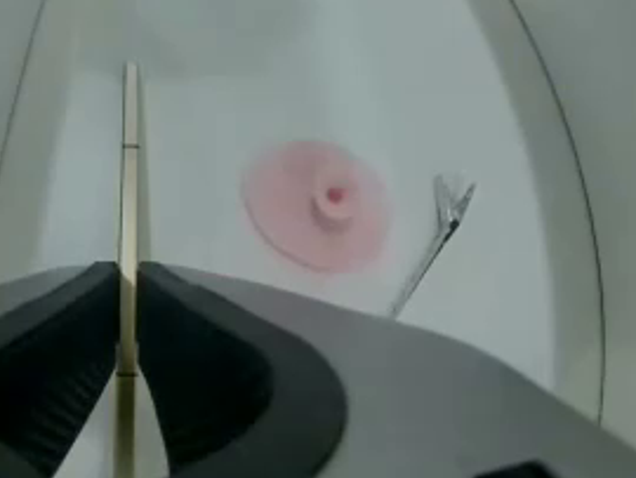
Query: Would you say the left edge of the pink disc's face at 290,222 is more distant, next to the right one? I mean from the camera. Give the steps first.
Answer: Normal (right, down, forward): [0.38, -0.09, -0.92]
Result: No.
